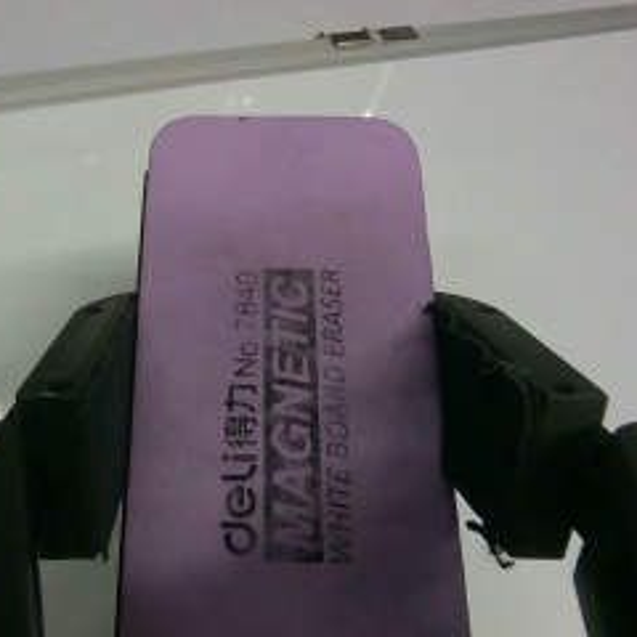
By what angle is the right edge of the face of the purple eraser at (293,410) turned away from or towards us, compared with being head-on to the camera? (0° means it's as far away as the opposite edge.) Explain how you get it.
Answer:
Normal (right, down, forward): (0.15, -0.33, -0.93)
Result: Away by 6°.
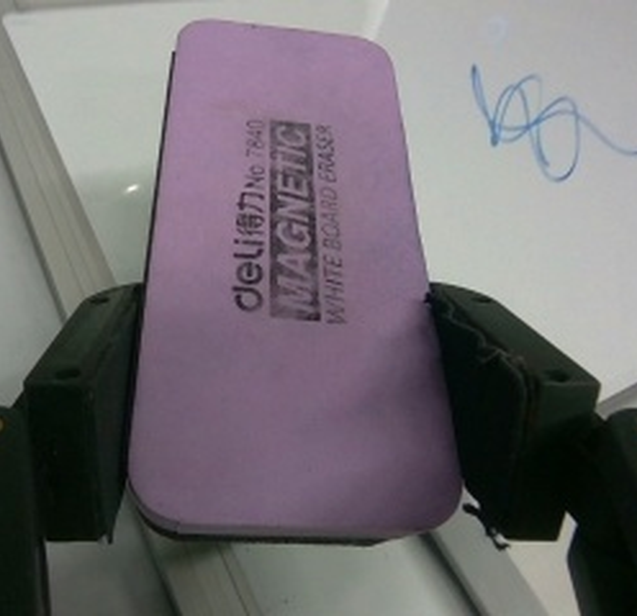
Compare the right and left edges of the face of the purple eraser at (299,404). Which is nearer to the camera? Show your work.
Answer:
Normal (right, down, forward): (0.24, -0.24, -0.94)
Result: Left.
